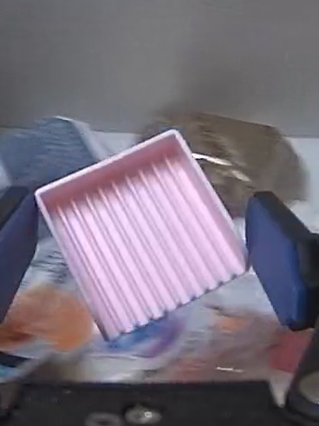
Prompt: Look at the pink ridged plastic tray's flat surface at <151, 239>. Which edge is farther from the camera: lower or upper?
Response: Upper

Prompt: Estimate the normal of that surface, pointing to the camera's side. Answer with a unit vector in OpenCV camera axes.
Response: (0.00, -0.24, -0.97)

